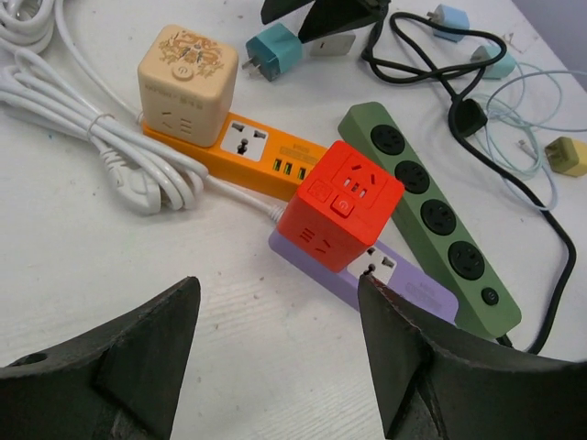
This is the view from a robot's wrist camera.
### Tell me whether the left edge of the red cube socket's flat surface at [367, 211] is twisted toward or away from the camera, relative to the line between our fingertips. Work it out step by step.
Normal (right, down, forward): [0.25, -0.42, -0.87]
Line between the fingertips: [1.00, 0.00, 0.00]
Result: Toward.

